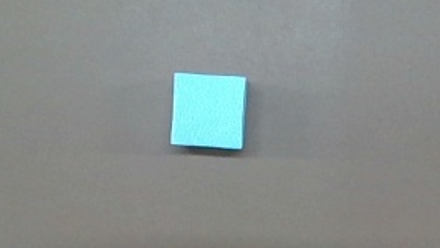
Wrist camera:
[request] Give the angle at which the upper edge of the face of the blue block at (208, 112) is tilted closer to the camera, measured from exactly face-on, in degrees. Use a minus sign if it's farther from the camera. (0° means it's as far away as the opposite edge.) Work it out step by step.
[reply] Normal (right, down, forward): [-0.04, 0.00, -1.00]
Result: -1
